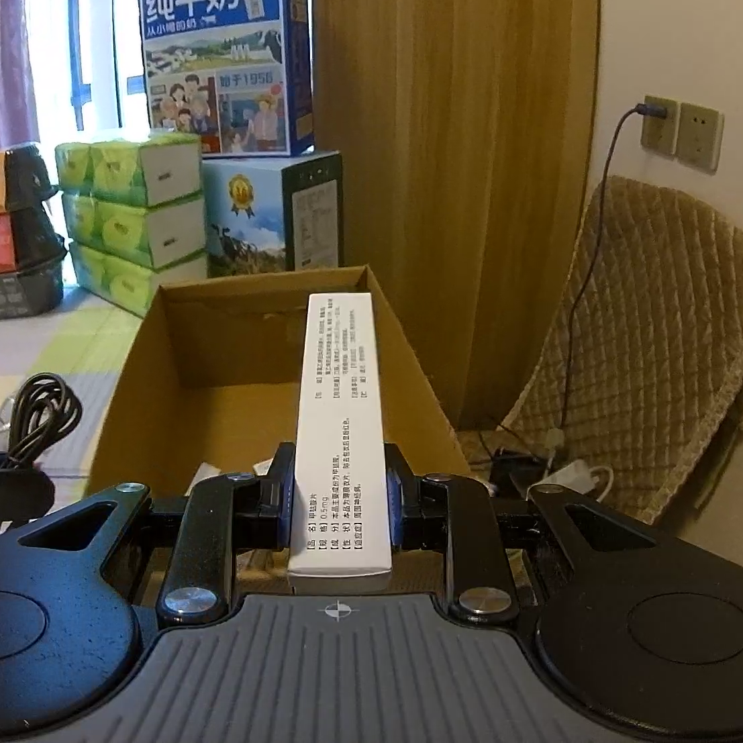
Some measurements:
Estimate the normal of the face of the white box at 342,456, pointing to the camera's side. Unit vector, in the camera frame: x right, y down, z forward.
(0.02, -0.76, -0.65)
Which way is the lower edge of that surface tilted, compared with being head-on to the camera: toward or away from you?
Toward.
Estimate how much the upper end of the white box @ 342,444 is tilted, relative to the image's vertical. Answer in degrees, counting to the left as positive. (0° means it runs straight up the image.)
1
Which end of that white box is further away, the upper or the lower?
The upper end.
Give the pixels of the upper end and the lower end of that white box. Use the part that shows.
340,293 and 344,594
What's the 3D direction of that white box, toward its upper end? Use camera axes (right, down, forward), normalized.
(-0.06, -0.65, 0.76)
